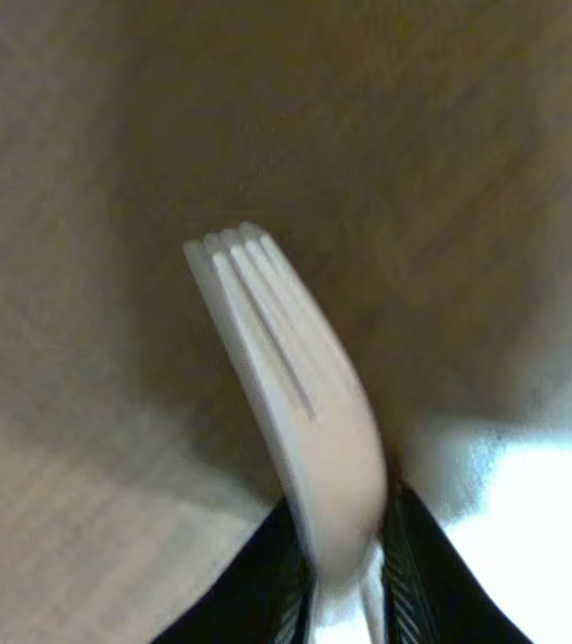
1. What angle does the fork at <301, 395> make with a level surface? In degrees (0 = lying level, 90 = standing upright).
5°.
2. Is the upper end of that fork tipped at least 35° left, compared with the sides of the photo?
No.
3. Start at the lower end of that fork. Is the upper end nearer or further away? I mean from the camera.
Nearer.
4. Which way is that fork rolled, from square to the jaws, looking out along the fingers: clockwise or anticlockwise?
Anticlockwise.
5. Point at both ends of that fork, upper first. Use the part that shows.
<236, 224> and <370, 575>
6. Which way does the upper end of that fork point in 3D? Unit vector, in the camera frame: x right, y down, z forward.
[-0.35, -0.93, -0.11]
